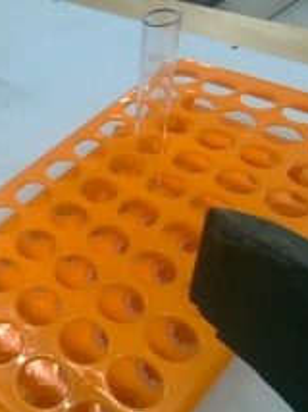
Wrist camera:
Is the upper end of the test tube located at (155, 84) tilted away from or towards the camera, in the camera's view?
Towards
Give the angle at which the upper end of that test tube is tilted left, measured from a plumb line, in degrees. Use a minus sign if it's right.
5
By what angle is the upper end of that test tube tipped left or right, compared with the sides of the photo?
5° right
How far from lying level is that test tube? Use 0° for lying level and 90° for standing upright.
80°
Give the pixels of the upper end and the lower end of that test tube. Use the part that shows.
(161, 8) and (150, 153)
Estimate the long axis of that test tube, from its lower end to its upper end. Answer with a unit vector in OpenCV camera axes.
[0.05, -0.58, -0.81]
